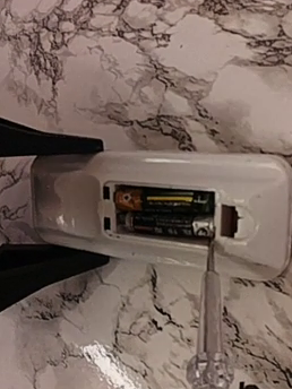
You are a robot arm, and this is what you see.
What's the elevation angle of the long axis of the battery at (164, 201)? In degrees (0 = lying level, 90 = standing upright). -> 4°
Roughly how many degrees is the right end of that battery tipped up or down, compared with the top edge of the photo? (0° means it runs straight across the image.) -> 4° down
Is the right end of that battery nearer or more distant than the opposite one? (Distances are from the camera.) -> Nearer
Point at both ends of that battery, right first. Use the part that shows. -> (214, 204) and (114, 198)
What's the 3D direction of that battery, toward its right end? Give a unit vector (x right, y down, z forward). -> [0.87, 0.05, -0.48]
